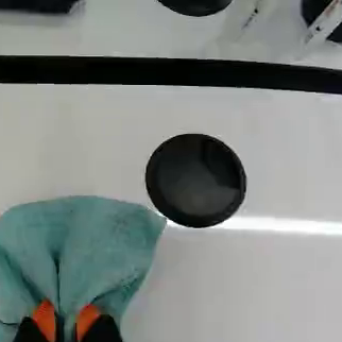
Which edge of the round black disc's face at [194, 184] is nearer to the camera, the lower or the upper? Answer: The lower edge.
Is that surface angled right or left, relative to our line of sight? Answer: Right.
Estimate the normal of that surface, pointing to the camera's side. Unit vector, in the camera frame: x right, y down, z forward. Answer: x=0.34, y=-0.45, z=-0.82
